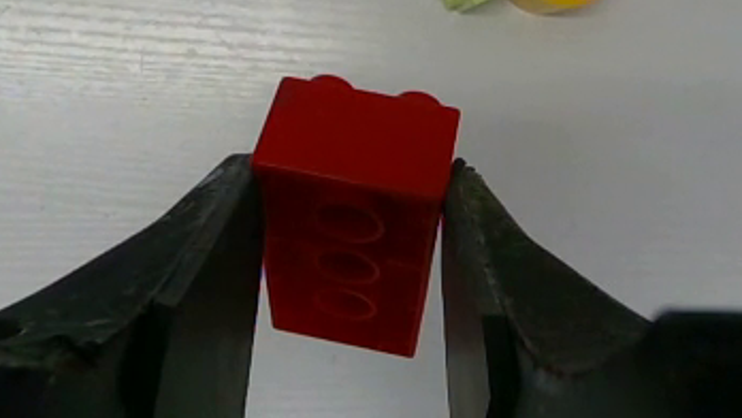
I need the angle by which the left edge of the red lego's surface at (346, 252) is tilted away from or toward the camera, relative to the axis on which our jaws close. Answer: Away by 10 degrees.
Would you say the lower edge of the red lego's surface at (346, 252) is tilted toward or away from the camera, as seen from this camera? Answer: Away.
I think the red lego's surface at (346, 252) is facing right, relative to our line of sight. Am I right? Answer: No.
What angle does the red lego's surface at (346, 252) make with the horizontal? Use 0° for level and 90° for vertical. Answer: 51 degrees.
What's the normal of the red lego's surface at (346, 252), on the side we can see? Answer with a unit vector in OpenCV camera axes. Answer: (-0.18, 0.83, -0.53)
